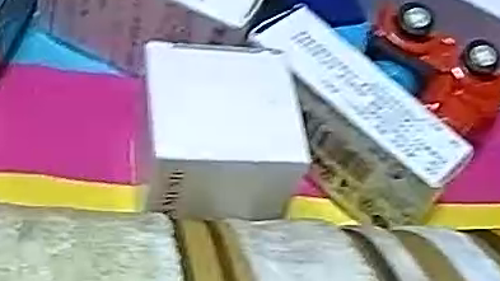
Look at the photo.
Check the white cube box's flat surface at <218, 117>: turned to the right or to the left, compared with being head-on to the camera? Right.
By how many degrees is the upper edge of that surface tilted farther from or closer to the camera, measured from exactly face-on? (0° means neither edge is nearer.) Farther by 38°.
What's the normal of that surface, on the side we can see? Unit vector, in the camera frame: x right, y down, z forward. [0.24, -0.59, -0.77]
